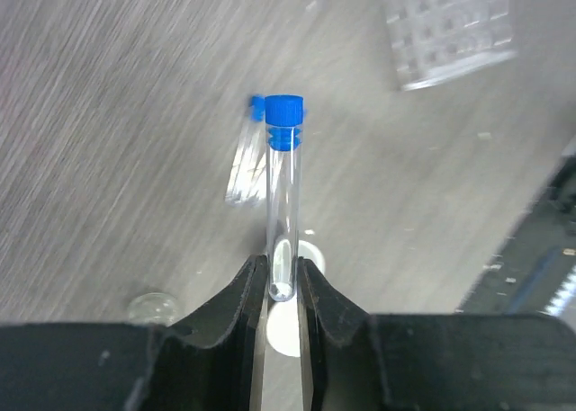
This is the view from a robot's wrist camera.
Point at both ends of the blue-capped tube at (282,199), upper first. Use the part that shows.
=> (283,95) and (282,300)
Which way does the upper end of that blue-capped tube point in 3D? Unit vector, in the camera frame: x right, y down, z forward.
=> (0.01, -0.89, -0.46)
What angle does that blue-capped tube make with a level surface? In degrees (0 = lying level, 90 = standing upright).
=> 15°
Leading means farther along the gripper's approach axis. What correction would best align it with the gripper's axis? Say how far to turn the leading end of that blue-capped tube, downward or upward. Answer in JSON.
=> {"turn": "down", "degrees": 69}
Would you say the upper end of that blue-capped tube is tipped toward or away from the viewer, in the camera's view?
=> Toward
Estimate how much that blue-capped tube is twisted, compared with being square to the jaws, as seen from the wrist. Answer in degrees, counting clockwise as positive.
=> 1
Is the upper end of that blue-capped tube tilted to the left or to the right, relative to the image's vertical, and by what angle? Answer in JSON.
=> {"direction": "none", "degrees": 0}
